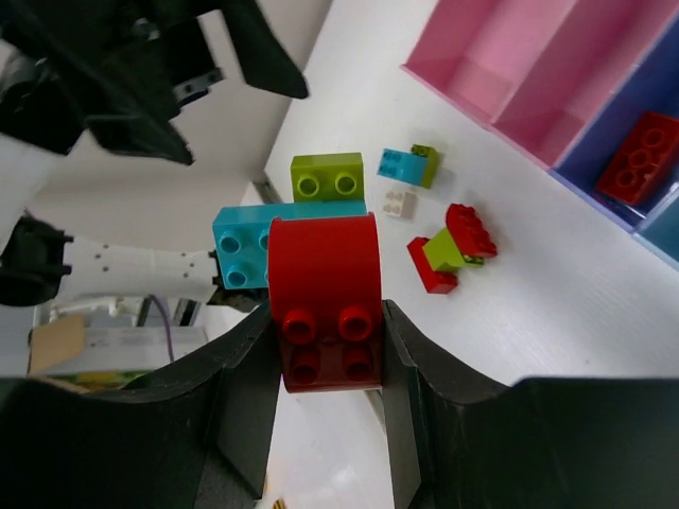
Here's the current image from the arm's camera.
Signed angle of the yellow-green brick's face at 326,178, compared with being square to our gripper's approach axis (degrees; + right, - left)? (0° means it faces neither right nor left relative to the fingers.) -2
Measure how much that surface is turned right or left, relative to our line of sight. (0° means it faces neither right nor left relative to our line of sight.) 5 degrees left
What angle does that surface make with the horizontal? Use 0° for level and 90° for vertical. 55 degrees
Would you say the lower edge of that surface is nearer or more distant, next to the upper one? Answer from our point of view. more distant
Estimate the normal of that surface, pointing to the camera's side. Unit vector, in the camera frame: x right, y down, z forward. [-0.06, 0.32, -0.94]
